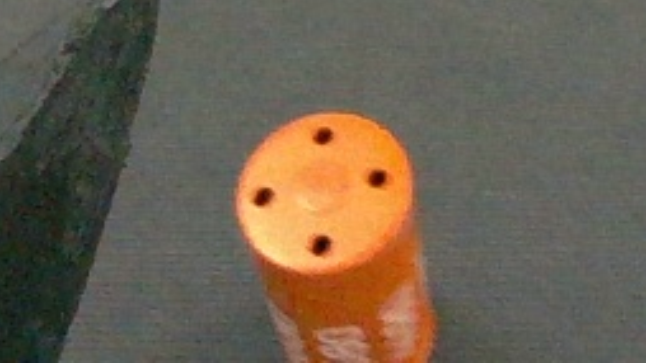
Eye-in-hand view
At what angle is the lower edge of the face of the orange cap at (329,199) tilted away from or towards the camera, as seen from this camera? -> Towards the camera by 32 deg.
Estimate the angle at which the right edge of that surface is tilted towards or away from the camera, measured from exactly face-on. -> Towards the camera by 8 deg.
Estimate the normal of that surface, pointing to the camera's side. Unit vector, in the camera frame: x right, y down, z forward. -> x=-0.12, y=-0.54, z=-0.83
